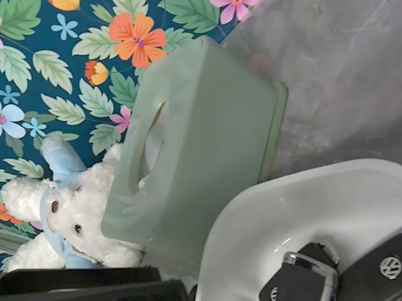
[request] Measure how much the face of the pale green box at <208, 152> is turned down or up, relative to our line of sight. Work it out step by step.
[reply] Normal (right, down, forward): x=0.57, y=0.00, z=-0.82
Result: 0°.
